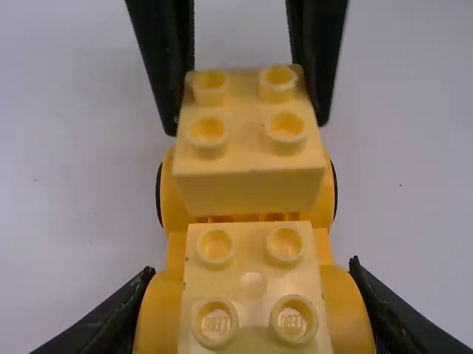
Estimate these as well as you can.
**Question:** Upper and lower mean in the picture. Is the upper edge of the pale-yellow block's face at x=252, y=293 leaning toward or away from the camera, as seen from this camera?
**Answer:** away from the camera

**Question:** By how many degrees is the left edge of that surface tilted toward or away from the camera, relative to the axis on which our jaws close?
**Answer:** 1° toward the camera

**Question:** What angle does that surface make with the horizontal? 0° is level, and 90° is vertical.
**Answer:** 1°

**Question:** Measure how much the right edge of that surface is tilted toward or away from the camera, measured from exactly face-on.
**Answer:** 3° away from the camera

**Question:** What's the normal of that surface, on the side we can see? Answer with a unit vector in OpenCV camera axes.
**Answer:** (0.00, -0.56, -0.83)

